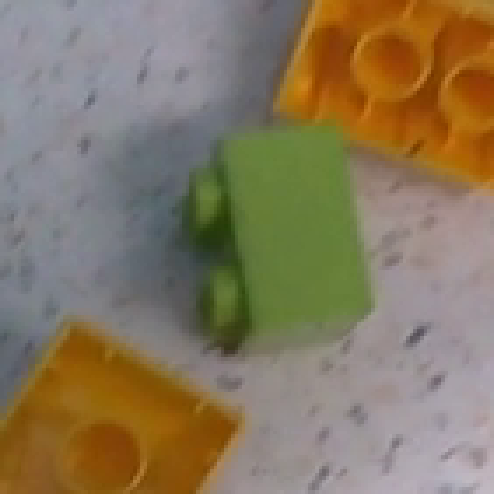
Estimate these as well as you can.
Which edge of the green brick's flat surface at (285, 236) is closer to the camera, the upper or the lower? lower
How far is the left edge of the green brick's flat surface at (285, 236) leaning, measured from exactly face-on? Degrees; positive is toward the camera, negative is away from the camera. 8
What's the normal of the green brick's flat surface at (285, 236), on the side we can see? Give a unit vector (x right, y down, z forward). [0.11, -0.20, -0.97]
